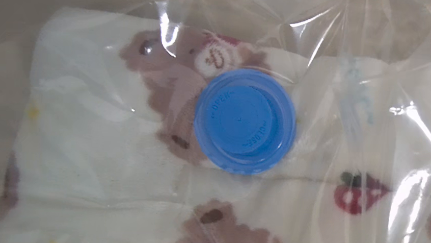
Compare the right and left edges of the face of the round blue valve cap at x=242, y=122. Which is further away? the left edge
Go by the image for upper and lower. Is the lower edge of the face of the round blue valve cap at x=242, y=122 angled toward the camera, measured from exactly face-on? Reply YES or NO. YES
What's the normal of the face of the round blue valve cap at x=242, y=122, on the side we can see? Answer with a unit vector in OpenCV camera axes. x=-0.28, y=-0.37, z=-0.89
